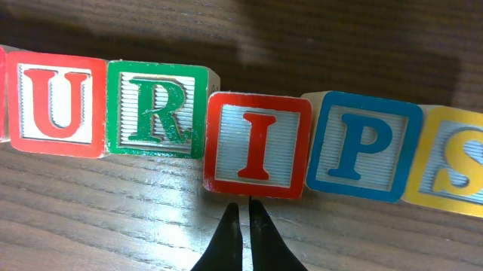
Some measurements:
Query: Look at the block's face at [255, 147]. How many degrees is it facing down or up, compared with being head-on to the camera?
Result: down by 11°
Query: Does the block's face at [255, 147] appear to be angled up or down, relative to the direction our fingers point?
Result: up
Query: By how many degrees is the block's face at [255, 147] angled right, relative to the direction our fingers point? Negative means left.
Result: -1
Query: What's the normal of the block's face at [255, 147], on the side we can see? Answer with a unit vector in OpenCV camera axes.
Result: (-0.02, 0.14, -0.99)
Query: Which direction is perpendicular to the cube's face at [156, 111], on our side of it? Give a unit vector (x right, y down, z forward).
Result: (-0.02, 0.14, -0.99)
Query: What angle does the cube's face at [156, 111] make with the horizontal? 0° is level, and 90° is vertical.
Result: 1°
